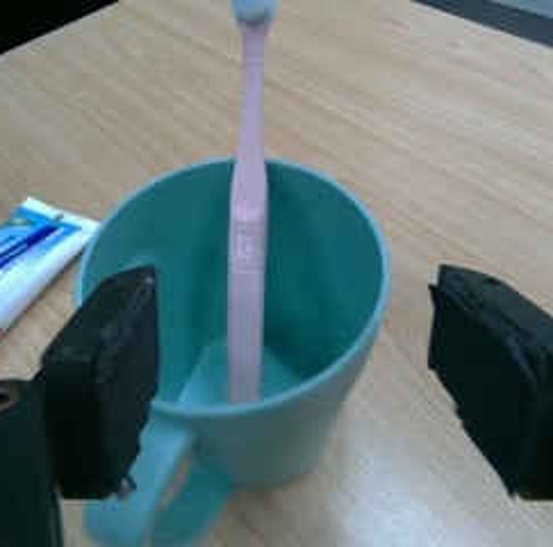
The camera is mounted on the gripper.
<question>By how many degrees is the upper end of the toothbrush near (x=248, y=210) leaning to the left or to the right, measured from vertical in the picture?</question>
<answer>to the right by 2°</answer>
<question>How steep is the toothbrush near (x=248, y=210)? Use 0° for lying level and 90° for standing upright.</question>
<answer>50°</answer>
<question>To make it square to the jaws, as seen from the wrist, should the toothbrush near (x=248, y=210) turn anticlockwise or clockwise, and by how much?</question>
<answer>turn it anticlockwise by 2°</answer>
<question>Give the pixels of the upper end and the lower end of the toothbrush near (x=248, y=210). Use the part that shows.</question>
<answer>(x=256, y=0) and (x=242, y=402)</answer>
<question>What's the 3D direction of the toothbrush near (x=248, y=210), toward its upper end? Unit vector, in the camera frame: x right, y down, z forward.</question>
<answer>(0.05, -0.97, -0.23)</answer>
